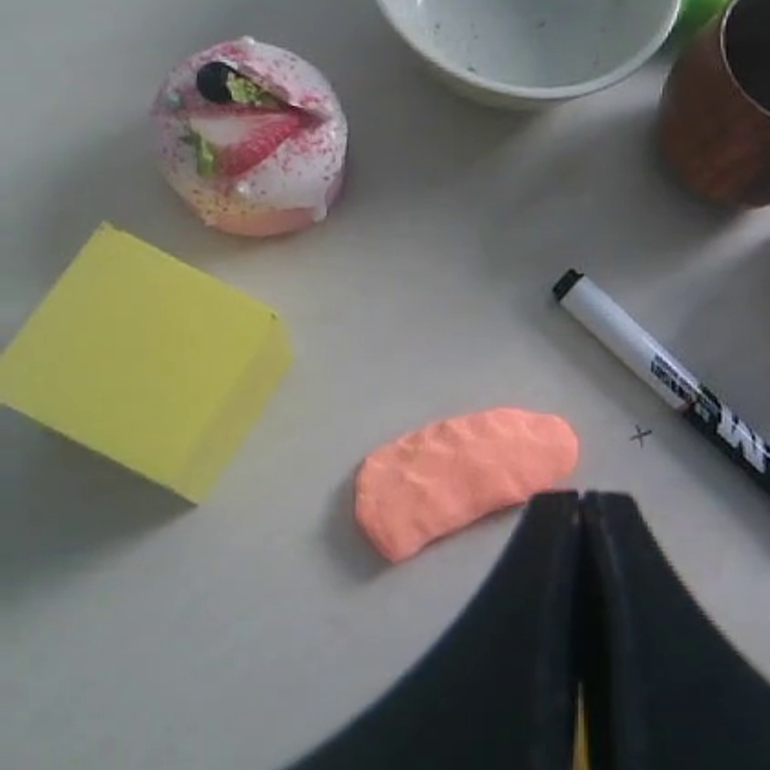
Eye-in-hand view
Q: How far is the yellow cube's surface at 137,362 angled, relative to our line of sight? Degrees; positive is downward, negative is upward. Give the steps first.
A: Normal (right, down, forward): (0.02, -0.23, -0.97)
Result: -15
